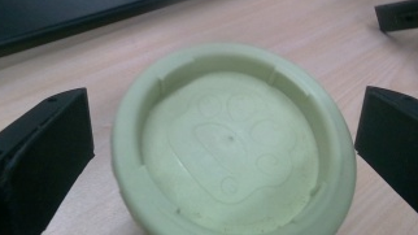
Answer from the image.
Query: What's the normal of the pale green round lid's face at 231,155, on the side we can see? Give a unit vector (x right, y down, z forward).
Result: [0.11, -0.49, -0.87]
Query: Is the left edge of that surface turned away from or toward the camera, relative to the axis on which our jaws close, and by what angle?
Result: 4 degrees toward the camera.
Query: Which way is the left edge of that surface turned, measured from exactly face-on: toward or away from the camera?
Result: Toward the camera.
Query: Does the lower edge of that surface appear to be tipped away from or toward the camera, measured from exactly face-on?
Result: Toward the camera.
